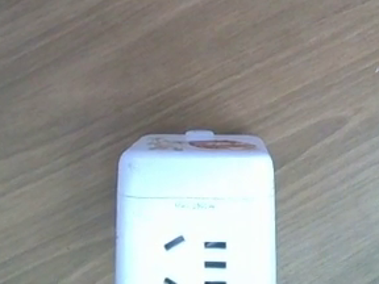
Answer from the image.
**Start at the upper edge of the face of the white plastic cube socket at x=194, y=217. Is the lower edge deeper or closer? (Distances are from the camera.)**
Deeper

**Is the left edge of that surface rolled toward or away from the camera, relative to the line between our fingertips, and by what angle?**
Away by 3 degrees

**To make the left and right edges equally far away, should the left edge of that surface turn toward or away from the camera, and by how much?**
Turn it toward the camera by 4 degrees

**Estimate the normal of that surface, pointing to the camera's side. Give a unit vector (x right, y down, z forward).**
[-0.07, 0.14, -0.99]

